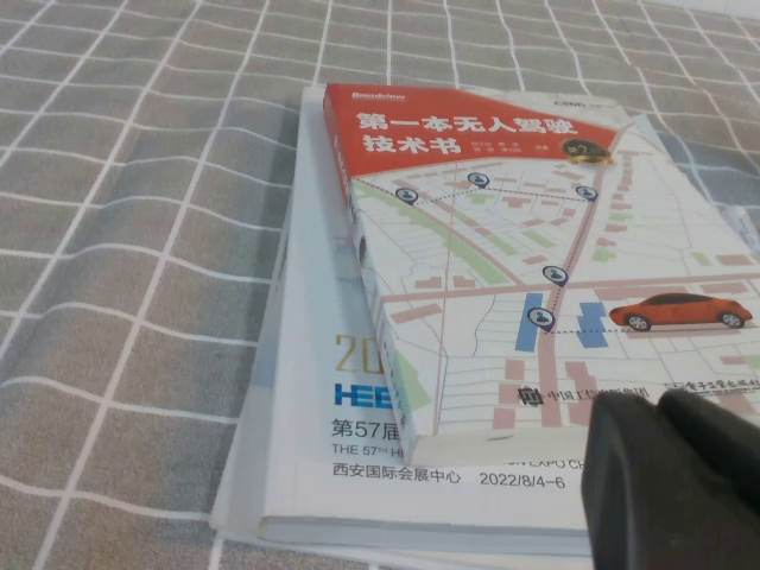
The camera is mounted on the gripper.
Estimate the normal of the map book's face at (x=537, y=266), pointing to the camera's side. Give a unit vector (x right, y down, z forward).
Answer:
[0.12, -0.75, -0.65]
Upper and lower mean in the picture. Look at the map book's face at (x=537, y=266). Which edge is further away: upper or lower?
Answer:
upper
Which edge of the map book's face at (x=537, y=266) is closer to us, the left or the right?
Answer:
left
